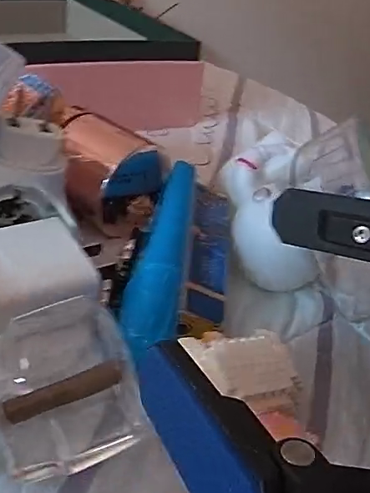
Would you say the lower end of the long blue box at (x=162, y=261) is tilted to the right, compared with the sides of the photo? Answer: No
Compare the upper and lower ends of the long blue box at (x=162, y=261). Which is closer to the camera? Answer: The lower end
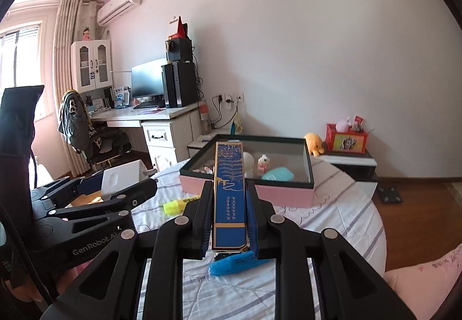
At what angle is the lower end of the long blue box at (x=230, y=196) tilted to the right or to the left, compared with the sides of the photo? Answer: 0 degrees
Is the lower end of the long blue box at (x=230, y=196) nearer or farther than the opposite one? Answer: Nearer
